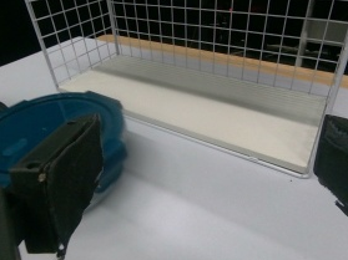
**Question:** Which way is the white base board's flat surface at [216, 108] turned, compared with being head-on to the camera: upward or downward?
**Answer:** Upward.

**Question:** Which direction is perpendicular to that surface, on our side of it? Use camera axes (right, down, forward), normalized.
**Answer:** x=-0.06, y=-0.79, z=-0.61

